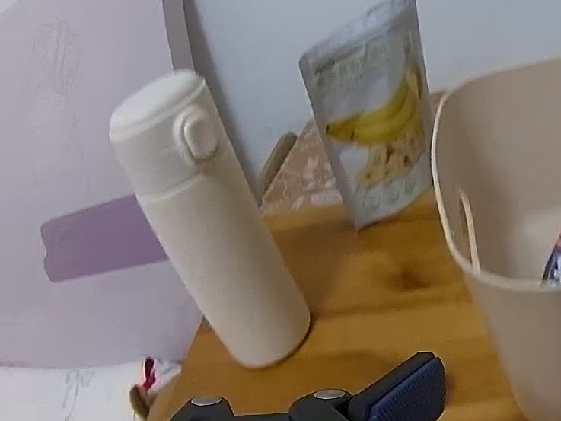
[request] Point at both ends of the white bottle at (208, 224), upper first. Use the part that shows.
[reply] (148, 84) and (284, 358)
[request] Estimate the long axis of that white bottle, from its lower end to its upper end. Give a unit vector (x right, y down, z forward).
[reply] (-0.36, -0.79, -0.49)
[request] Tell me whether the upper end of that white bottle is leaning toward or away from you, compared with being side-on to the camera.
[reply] Toward me.
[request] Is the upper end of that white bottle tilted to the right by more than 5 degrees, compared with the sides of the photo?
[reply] No.
